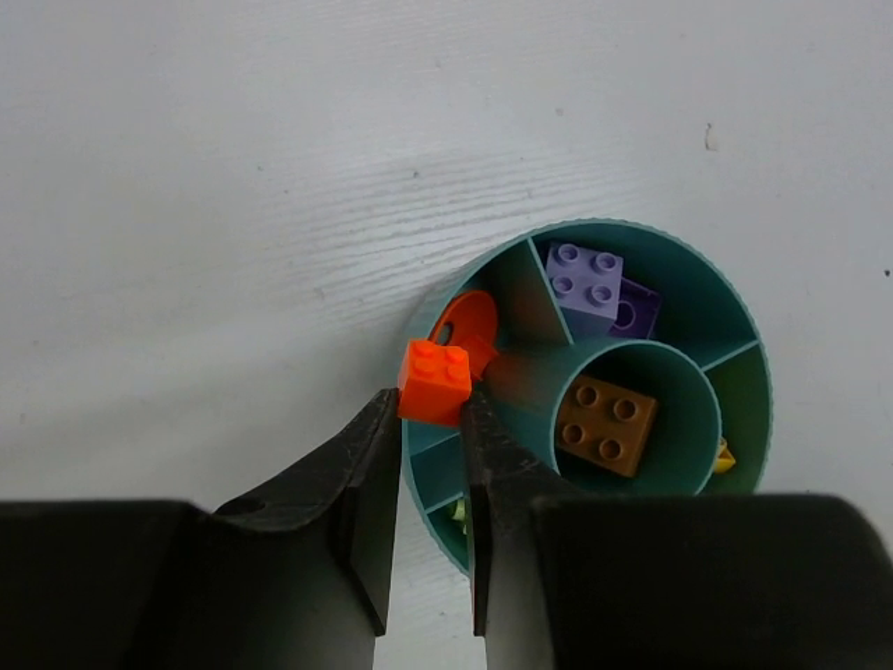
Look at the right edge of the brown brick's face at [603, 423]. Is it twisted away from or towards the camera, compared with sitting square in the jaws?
towards
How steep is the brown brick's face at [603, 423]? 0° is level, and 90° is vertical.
43 deg
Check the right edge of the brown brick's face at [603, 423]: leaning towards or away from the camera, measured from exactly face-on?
towards
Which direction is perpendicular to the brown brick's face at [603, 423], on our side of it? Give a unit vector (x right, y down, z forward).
(-0.47, -0.24, -0.85)
